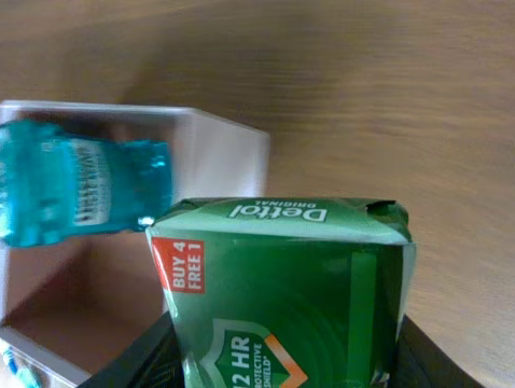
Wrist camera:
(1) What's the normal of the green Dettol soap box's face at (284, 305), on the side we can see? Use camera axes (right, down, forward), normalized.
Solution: (-0.23, 0.27, -0.93)
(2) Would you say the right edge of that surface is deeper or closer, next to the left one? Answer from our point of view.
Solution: closer
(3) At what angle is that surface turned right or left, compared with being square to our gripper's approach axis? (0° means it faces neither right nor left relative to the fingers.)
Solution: 12° left
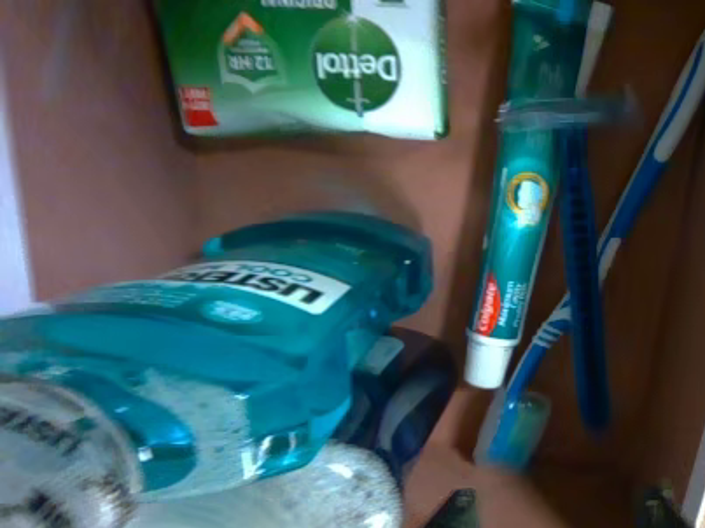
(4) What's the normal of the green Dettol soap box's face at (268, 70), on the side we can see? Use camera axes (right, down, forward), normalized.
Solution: (-0.36, 0.29, -0.89)
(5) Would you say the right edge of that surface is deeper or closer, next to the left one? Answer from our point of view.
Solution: closer
